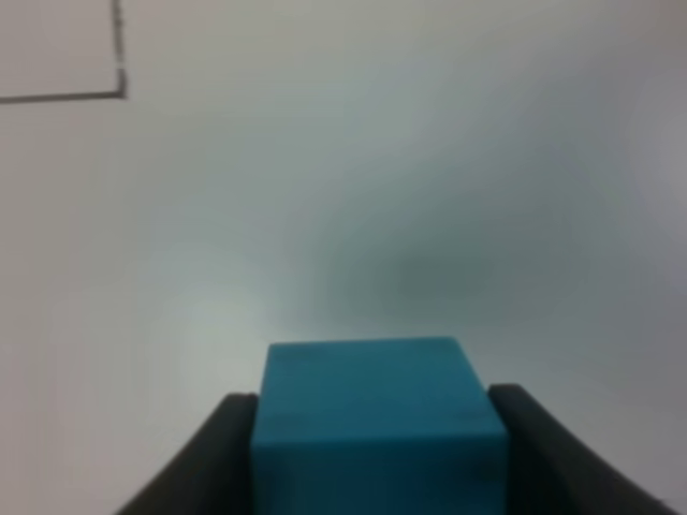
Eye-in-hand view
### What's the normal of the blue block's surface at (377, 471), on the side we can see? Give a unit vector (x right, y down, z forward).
[0.06, 0.18, -0.98]

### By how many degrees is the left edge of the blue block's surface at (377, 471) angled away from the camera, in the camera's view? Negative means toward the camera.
-7

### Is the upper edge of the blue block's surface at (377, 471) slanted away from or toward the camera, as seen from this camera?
Toward the camera

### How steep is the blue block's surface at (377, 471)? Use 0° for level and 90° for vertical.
10°

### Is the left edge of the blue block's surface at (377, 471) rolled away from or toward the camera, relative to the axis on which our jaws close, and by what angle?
2° toward the camera

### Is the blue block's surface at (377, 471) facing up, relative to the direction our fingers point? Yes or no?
Yes

